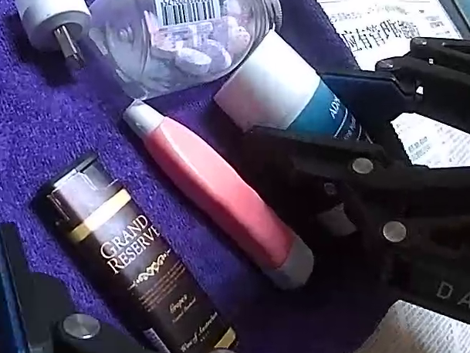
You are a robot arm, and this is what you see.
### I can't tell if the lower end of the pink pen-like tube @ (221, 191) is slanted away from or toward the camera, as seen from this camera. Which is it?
away

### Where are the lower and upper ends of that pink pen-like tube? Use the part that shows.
(304, 283) and (131, 103)

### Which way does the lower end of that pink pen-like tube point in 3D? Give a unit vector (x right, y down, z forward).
(0.71, 0.68, 0.20)

